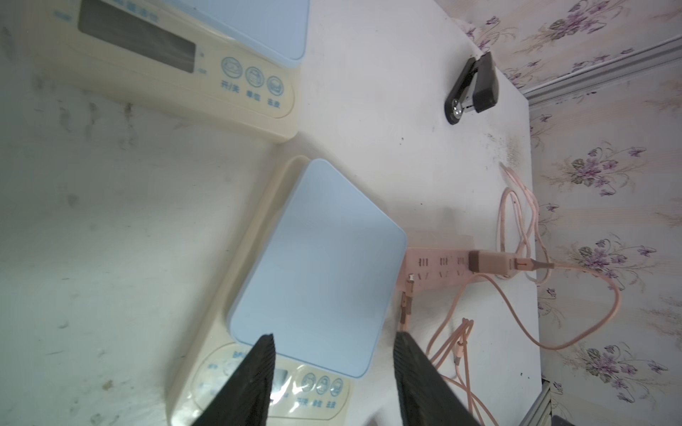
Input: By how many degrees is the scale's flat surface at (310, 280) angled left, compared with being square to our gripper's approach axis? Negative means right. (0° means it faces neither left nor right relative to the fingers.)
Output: -41
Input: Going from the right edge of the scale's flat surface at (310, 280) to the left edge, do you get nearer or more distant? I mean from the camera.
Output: Nearer
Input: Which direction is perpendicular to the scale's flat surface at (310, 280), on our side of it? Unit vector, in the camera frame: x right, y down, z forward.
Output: x=0.62, y=-0.01, z=-0.79
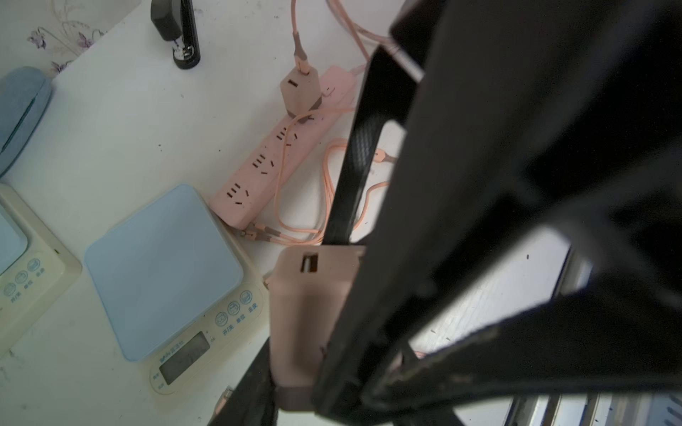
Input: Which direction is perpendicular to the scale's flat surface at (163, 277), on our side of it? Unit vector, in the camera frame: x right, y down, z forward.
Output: x=0.03, y=-0.29, z=-0.96
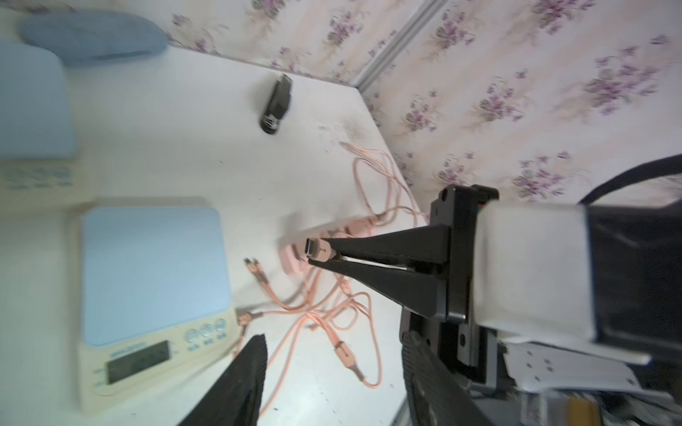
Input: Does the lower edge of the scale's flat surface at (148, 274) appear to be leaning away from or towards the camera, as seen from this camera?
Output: Towards the camera
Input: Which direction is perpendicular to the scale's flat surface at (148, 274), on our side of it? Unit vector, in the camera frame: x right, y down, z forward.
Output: x=0.66, y=-0.39, z=-0.64
